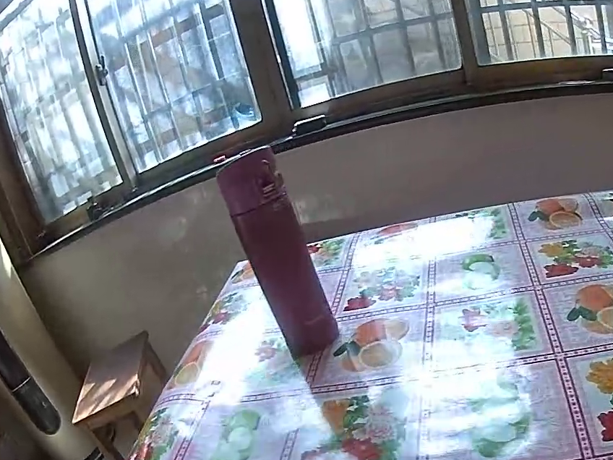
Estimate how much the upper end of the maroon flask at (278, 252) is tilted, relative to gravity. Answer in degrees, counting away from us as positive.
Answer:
-2
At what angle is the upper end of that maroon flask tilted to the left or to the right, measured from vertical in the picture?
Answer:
To the left by 22°
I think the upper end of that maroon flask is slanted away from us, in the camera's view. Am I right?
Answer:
No
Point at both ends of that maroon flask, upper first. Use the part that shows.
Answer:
(240, 154) and (321, 349)
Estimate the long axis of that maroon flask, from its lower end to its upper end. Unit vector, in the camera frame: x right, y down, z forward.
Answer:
[-0.34, -0.88, -0.34]
